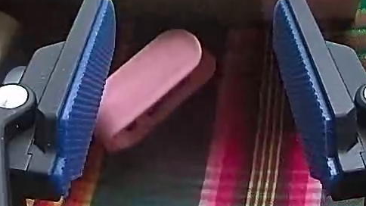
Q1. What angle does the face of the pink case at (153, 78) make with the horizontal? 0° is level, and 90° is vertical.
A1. 4 deg

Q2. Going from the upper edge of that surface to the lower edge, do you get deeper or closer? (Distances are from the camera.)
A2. closer

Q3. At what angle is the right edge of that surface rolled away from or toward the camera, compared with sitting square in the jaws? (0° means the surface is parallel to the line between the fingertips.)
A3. toward by 9 deg

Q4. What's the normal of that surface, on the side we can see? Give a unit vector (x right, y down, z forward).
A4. [-0.17, -0.27, -0.95]

